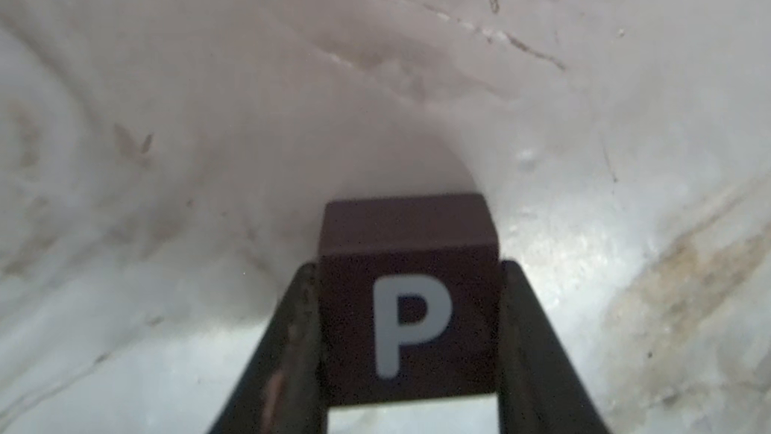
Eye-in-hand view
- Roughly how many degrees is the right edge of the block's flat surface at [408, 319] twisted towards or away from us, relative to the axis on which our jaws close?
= 2 degrees away
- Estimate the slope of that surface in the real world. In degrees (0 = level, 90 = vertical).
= 7 degrees
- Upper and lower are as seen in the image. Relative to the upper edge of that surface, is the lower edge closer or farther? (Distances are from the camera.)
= farther
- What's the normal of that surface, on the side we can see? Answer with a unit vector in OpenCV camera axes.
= x=-0.02, y=0.44, z=-0.90
